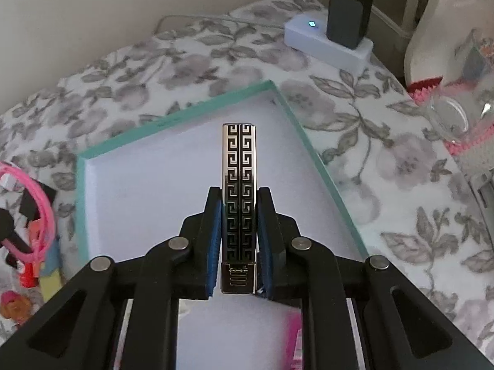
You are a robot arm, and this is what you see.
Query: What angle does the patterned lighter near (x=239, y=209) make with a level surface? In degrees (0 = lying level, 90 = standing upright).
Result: 23°.
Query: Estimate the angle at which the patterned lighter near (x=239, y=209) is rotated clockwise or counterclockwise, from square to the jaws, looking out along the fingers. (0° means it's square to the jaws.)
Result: 1° clockwise.
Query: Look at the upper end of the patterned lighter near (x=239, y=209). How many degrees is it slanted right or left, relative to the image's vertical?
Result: 1° right.
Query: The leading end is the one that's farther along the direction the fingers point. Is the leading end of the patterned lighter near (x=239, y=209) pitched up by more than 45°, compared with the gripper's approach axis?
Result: Yes.
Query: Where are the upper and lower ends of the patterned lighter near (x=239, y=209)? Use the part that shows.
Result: (x=240, y=123) and (x=237, y=293)
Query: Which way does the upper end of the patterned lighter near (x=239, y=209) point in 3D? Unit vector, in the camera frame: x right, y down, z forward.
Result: [0.02, -1.00, -0.02]
